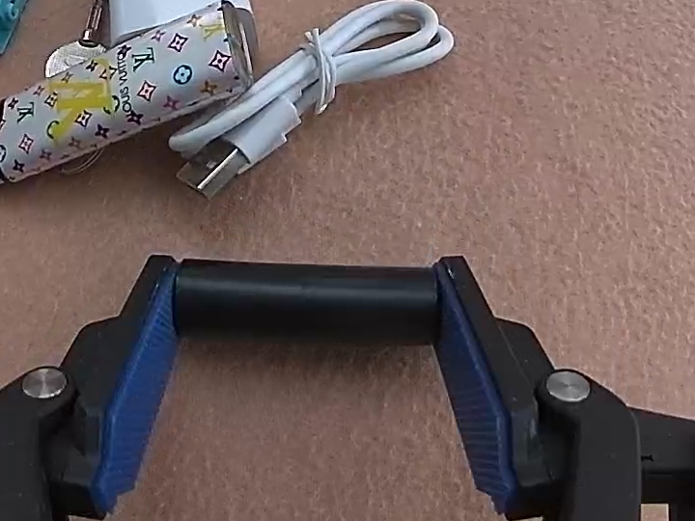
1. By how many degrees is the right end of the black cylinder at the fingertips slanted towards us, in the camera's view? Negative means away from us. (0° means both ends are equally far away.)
-1
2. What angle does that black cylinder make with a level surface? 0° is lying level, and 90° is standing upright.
3 degrees
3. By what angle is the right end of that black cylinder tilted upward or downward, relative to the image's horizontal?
3 degrees down
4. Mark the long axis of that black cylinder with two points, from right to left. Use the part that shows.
column 439, row 307 and column 173, row 294
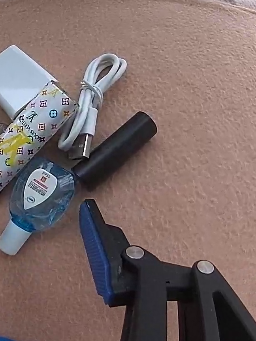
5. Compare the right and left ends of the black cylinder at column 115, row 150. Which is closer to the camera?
left
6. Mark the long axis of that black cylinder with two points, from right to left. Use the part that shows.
column 151, row 117 and column 78, row 182
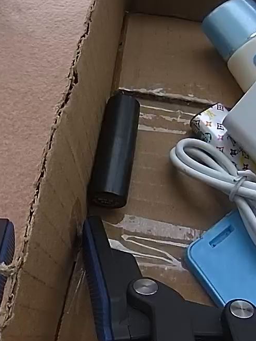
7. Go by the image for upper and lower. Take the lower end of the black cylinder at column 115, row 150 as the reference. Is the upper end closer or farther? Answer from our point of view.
farther
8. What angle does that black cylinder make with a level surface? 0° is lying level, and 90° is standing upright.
1 degree
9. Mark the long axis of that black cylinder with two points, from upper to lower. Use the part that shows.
column 126, row 93 and column 103, row 207
